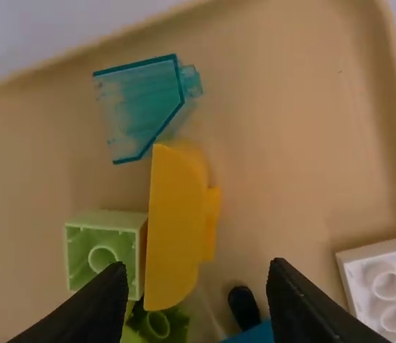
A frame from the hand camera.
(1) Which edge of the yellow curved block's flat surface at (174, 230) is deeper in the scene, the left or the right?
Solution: Left.
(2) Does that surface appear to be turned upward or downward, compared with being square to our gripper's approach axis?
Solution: Up.
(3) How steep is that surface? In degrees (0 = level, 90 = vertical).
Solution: 1 degree.
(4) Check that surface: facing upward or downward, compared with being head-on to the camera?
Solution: Down.
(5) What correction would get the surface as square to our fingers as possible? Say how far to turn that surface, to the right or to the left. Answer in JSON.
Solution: {"turn": "right", "degrees": 6}
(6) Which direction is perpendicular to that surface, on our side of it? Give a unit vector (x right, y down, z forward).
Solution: (-0.11, 0.20, -0.97)
